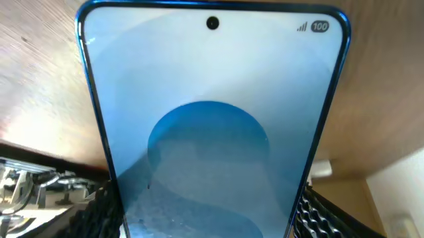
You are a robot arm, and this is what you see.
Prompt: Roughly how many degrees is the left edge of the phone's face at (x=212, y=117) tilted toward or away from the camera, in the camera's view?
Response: 2 degrees away.

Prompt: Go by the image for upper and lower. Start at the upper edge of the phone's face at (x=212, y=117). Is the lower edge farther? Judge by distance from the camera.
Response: Yes.

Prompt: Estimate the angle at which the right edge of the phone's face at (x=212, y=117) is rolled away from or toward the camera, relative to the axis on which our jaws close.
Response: 1 degree toward.

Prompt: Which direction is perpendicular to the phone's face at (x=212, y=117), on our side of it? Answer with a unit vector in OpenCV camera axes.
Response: [-0.03, 0.42, -0.91]

